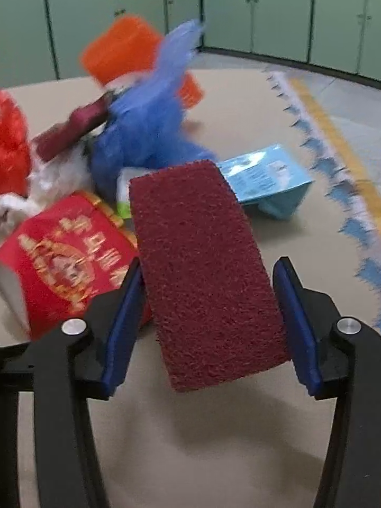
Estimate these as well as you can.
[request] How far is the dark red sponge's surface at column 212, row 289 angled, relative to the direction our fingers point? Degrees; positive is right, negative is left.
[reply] 2
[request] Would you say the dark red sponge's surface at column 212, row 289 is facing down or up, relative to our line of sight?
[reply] up
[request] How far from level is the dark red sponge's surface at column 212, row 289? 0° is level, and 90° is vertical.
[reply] 24°
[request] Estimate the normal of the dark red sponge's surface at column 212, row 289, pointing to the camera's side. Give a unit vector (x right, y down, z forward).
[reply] x=-0.02, y=-0.28, z=-0.96
